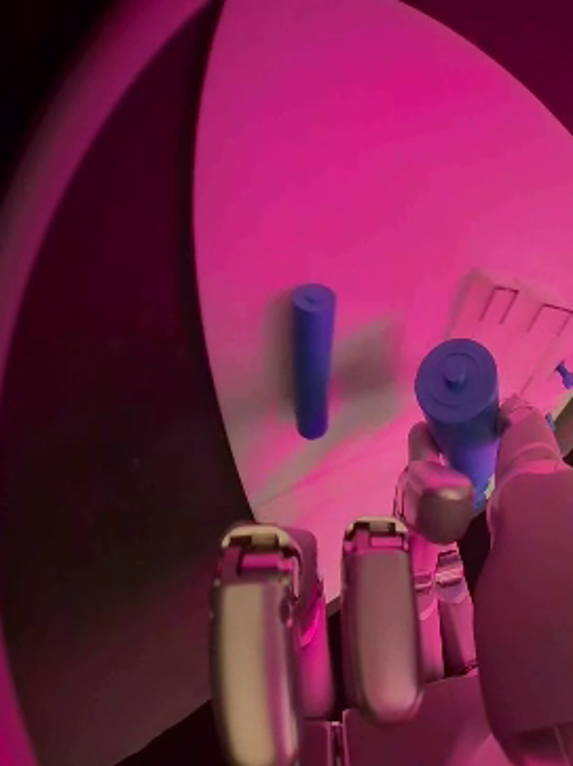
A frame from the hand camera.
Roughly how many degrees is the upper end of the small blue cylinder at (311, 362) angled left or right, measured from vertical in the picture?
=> right by 1 deg
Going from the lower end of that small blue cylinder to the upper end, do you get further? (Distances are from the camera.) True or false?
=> false
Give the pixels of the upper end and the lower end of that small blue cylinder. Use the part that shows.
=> (315, 284) and (312, 438)
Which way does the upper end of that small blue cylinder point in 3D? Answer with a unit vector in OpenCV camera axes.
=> x=-0.07, y=-0.78, z=-0.63
